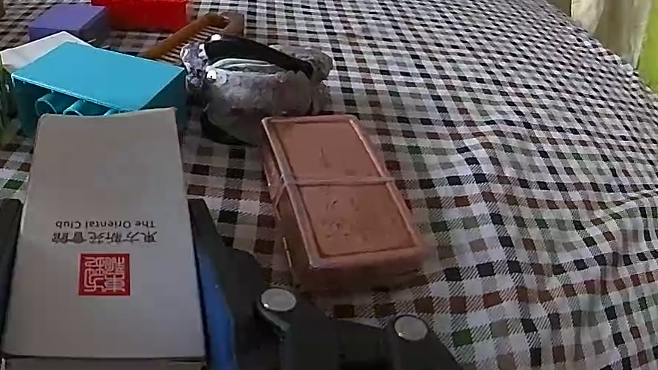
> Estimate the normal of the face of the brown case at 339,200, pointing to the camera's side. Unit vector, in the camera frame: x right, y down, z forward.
x=0.25, y=-0.73, z=-0.64
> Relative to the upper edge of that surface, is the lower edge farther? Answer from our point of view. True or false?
false
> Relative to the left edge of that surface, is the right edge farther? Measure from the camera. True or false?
true
